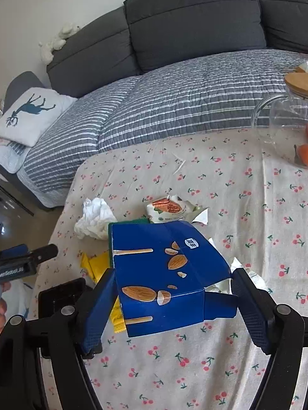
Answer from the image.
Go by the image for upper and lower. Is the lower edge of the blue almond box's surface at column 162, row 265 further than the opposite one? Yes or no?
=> no
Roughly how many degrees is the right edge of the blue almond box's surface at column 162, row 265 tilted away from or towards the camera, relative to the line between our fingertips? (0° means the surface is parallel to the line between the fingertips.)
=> 3° away
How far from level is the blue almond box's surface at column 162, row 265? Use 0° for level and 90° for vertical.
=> 37°
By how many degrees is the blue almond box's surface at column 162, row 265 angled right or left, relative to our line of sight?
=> 2° right
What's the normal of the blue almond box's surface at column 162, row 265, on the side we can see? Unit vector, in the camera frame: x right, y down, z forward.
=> [0.01, -0.91, -0.41]
